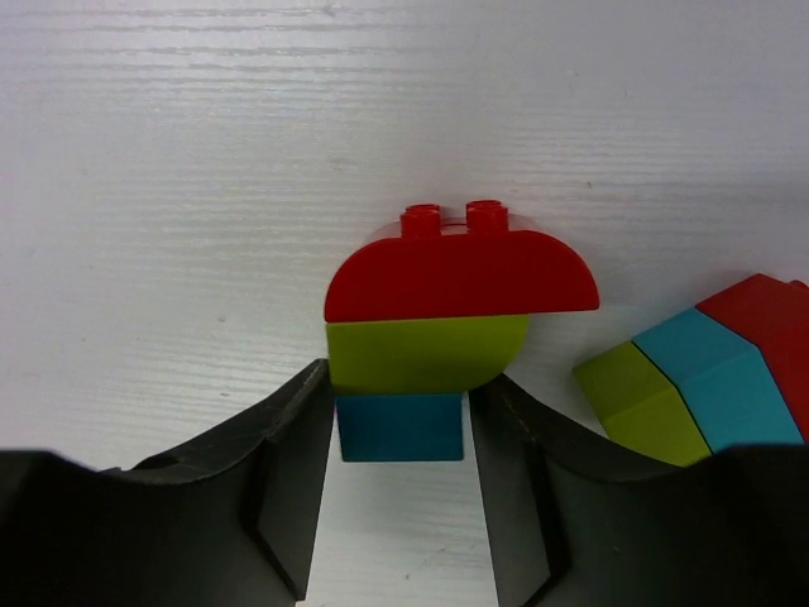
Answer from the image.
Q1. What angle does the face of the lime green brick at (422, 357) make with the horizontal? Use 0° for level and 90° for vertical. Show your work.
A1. Normal (right, down, forward): x=-0.08, y=0.44, z=-0.90
Up: x=-0.08, y=0.28, z=-0.96
Result: 10°.

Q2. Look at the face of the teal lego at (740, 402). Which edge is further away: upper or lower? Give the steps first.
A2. Normal (right, down, forward): x=-0.10, y=0.23, z=-0.97
Result: Lower.

